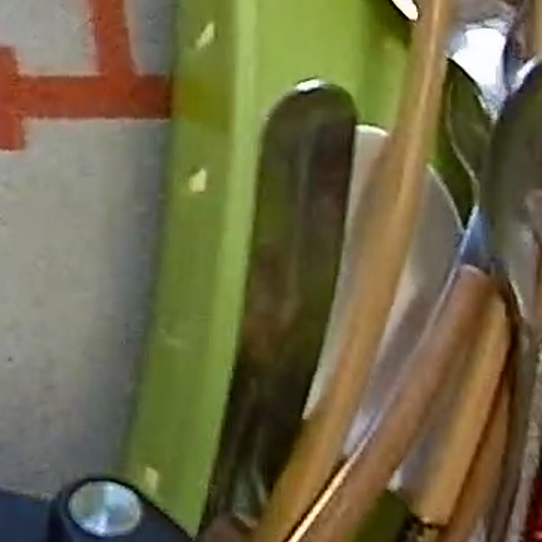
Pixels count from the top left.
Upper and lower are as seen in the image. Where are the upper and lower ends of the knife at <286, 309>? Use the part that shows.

<311, 81> and <233, 532>

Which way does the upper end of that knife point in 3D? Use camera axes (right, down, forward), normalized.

(0.08, -0.78, -0.62)

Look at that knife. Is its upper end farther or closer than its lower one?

Closer

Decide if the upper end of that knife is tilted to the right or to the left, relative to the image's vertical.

Right

